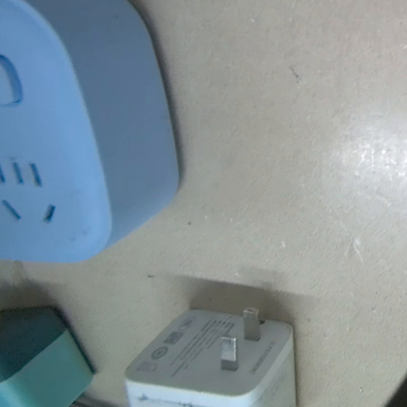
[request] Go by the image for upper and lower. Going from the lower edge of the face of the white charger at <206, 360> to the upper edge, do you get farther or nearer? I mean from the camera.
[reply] Farther
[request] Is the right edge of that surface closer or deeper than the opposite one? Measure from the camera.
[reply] Closer
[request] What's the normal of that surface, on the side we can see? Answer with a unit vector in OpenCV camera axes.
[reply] (-0.16, -0.82, -0.54)
